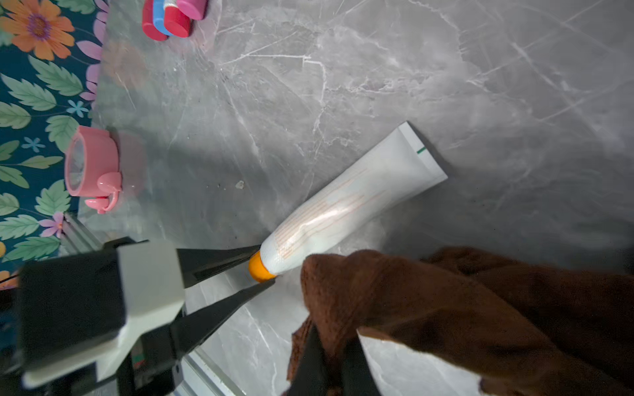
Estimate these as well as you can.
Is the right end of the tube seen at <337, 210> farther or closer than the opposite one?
Closer.

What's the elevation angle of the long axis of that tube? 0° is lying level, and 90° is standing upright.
9°.

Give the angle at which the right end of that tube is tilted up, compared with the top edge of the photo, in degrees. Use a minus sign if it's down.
36

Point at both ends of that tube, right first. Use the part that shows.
<425, 145> and <251, 274>

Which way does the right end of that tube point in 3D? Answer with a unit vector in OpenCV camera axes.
x=0.78, y=-0.57, z=-0.26

